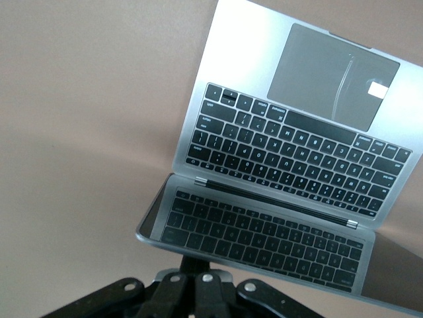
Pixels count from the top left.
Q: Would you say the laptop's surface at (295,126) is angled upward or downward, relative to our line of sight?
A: down
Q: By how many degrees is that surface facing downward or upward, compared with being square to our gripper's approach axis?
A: down by 13°
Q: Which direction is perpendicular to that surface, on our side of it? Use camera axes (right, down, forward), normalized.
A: x=0.02, y=0.29, z=-0.96
